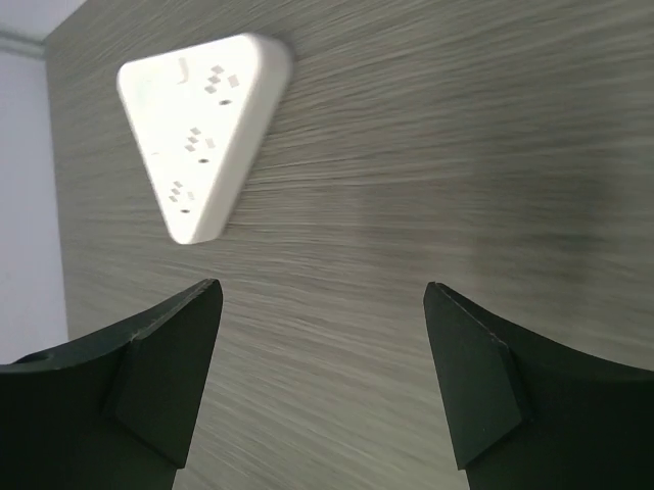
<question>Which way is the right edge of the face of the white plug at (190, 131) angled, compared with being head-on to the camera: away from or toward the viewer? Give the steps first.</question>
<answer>Normal (right, down, forward): (-0.54, 0.22, -0.81)
Result: Toward.</answer>
